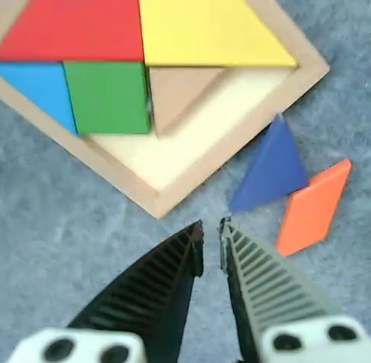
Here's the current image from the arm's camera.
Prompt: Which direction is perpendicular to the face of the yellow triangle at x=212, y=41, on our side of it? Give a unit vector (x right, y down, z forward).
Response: x=-0.09, y=0.46, z=-0.88

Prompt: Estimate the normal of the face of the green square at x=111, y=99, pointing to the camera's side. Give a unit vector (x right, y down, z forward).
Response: x=-0.11, y=0.48, z=-0.87

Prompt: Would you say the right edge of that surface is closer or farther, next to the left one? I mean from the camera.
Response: closer

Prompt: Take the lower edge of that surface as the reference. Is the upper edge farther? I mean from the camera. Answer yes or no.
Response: no

